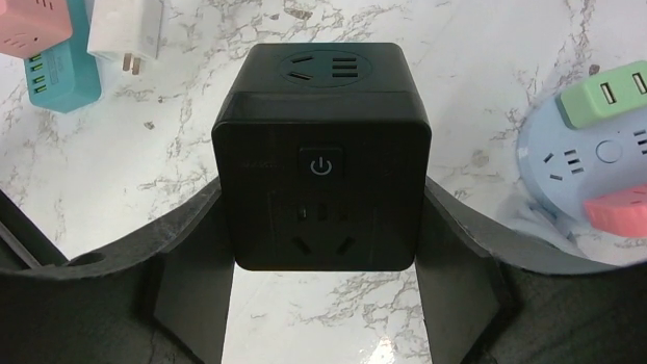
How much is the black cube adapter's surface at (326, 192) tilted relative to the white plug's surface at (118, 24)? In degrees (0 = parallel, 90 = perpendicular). 41°
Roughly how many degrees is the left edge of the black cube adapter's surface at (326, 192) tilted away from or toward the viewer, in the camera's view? 1° away
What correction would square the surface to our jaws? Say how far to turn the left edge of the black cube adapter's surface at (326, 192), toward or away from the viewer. Turn it 1° toward the viewer
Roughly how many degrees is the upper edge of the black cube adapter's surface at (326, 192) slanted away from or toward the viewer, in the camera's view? 40° toward
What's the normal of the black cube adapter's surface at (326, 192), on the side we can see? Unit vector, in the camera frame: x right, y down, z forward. [-0.02, 0.62, -0.78]
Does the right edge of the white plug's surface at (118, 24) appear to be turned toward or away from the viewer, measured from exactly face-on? Toward
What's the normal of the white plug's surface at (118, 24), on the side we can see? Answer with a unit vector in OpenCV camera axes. [-0.18, -0.03, -0.98]
